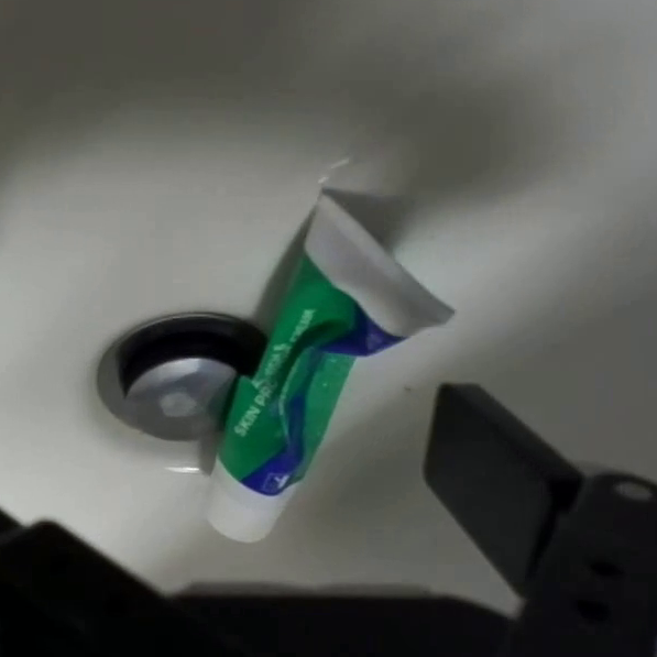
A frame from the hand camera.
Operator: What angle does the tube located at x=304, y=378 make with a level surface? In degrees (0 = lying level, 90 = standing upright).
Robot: 2 deg
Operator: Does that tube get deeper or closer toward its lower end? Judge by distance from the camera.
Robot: deeper
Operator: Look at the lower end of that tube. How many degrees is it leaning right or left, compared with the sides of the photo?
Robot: left by 30 deg
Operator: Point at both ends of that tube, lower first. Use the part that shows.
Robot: x=218, y=530 and x=393, y=221
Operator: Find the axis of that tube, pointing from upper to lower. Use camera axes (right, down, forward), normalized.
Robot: x=-0.39, y=0.73, z=0.57
